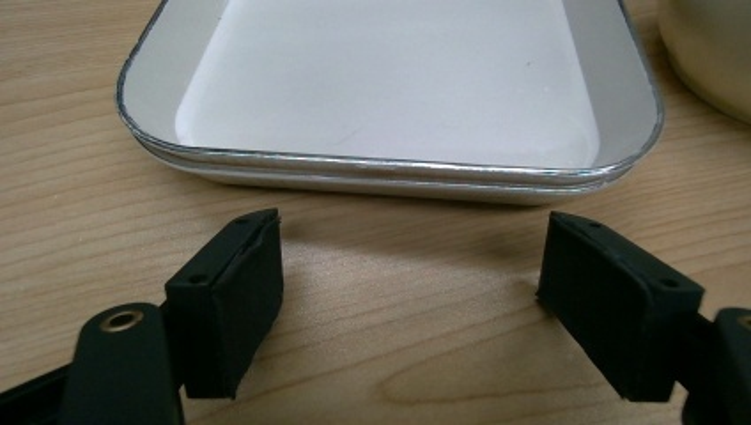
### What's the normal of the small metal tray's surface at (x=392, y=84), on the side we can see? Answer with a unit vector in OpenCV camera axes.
(0.00, -0.48, -0.88)

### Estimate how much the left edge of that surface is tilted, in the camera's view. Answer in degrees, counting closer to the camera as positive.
3

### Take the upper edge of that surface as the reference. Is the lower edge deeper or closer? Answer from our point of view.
Closer.

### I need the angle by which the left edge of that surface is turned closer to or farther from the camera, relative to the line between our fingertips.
0°.

